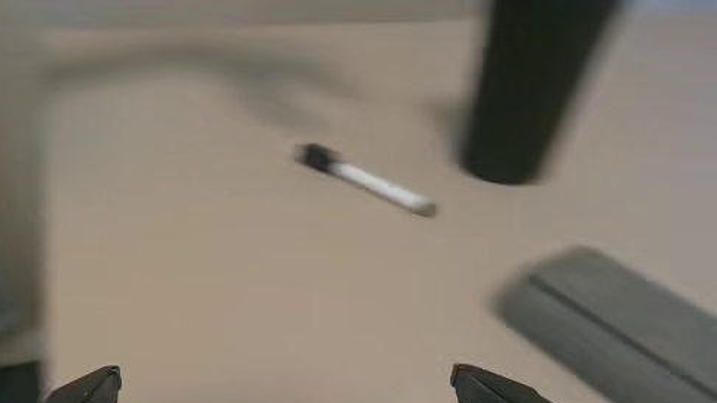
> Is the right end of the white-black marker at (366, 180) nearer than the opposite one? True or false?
True.
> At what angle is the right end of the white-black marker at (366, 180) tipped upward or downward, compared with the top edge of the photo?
Down by 25 degrees.
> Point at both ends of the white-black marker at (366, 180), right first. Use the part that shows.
(435, 212) and (298, 148)
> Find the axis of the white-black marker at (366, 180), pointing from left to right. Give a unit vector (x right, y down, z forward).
(0.80, 0.40, -0.45)
